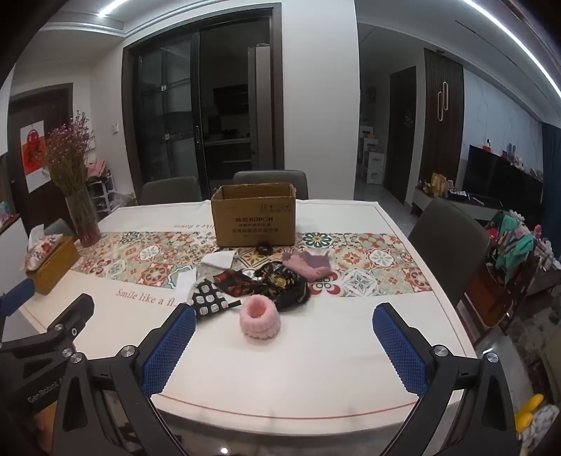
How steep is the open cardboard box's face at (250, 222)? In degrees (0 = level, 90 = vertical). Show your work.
Normal (right, down, forward): x=0.01, y=0.50, z=-0.87
Up: x=-0.03, y=-0.87, z=-0.48
Result: 89°
